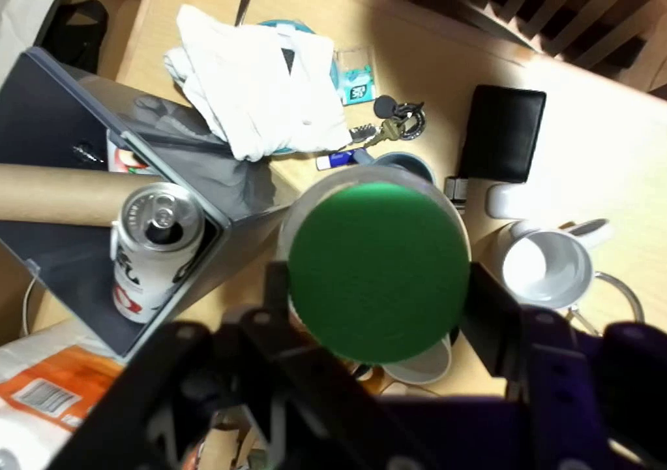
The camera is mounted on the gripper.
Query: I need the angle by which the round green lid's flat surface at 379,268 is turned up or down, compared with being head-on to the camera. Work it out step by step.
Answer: Normal (right, down, forward): x=-0.03, y=0.13, z=-0.99
Result: Down by 11°.
